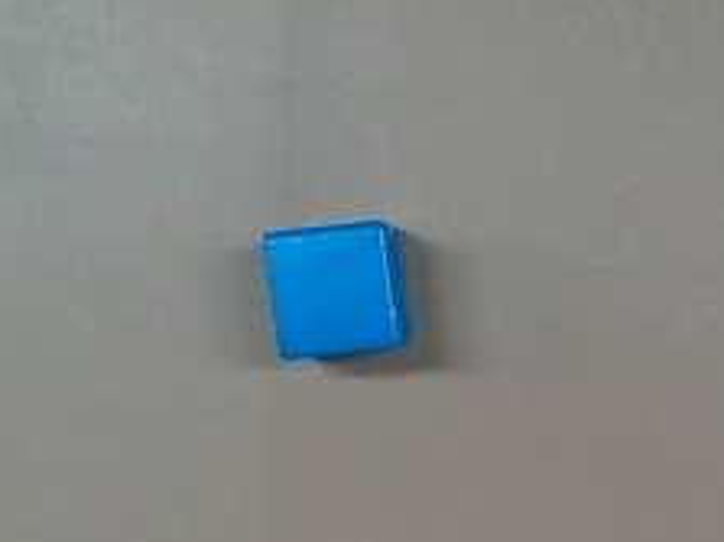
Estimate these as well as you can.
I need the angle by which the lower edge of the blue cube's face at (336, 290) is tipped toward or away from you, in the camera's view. Away by 7 degrees.
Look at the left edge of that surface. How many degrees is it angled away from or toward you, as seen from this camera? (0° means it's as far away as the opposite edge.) Away by 9 degrees.
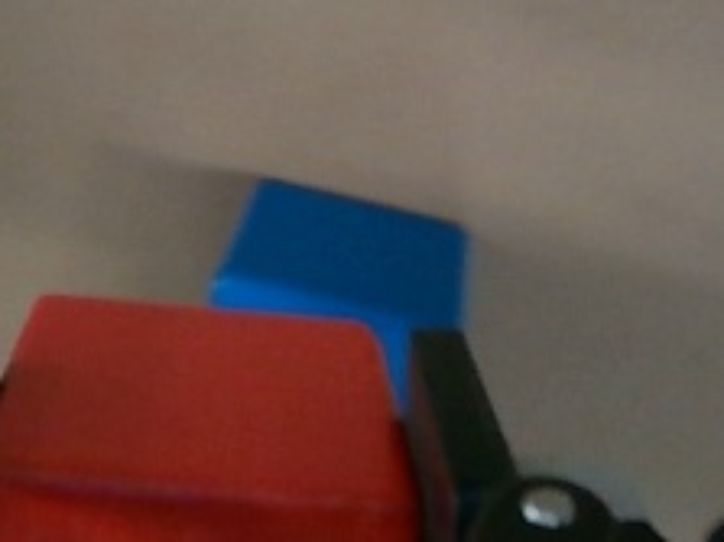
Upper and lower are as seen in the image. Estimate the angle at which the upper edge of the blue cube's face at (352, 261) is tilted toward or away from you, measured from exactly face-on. Away by 61 degrees.
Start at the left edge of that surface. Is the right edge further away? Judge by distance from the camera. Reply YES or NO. YES
